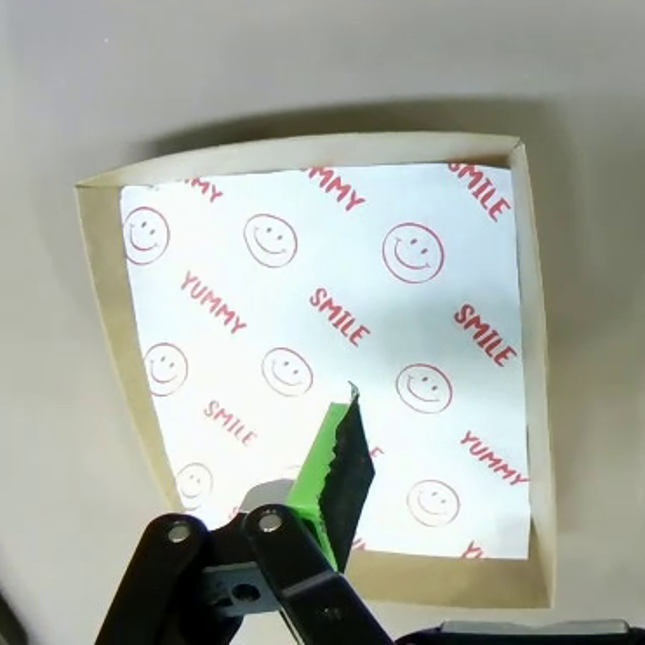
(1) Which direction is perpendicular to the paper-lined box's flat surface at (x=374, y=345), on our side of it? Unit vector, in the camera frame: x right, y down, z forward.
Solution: x=-0.38, y=0.40, z=-0.83
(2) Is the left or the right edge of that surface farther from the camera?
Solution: left
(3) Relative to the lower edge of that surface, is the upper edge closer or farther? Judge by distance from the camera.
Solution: closer
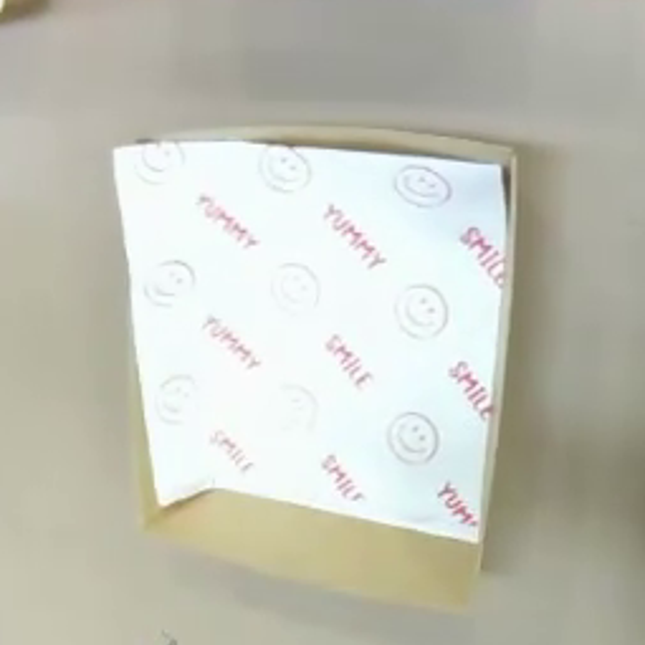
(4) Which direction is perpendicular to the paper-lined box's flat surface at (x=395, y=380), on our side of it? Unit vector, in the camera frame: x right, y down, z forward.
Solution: x=-0.45, y=0.16, z=-0.88
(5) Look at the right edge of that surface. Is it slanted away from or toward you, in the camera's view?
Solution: toward
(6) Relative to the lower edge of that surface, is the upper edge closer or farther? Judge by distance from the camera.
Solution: closer
